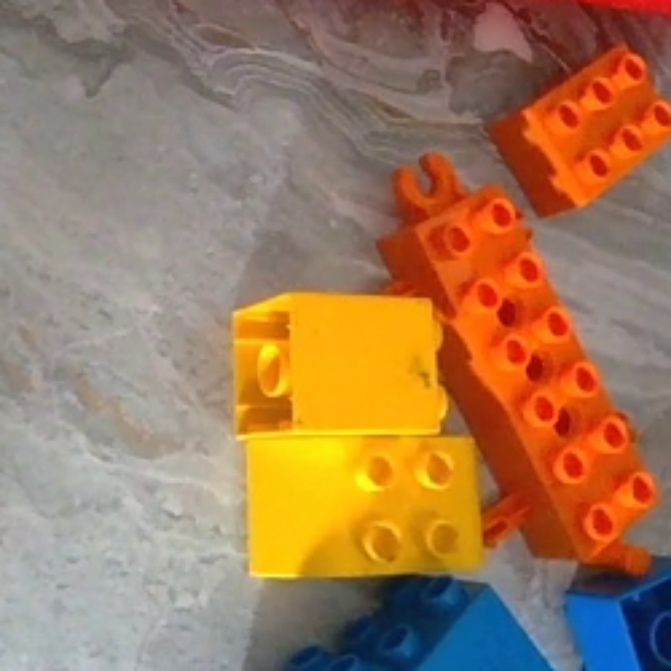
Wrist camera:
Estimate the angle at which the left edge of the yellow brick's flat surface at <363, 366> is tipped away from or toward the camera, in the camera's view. 31° toward
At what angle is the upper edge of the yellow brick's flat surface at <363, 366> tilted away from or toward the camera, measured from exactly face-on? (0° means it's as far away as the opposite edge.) 7° away
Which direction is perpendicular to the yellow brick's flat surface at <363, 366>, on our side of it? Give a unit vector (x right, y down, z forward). [0.48, -0.13, -0.87]
